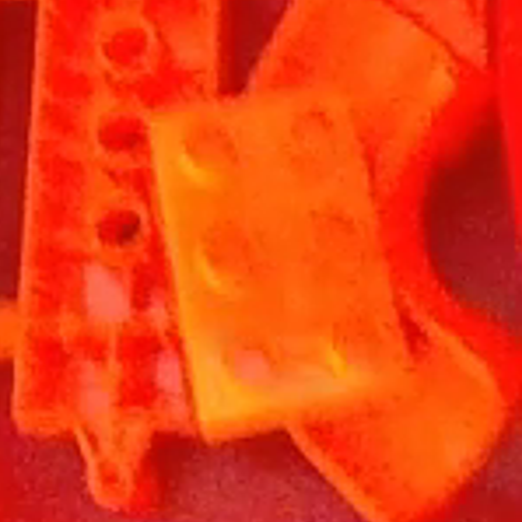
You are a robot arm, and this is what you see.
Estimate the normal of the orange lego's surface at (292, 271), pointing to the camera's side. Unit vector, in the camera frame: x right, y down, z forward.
[0.07, -0.24, -0.97]
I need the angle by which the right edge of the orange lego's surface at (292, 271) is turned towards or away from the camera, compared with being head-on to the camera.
away by 6°
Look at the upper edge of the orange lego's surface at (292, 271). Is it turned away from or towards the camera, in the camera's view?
away
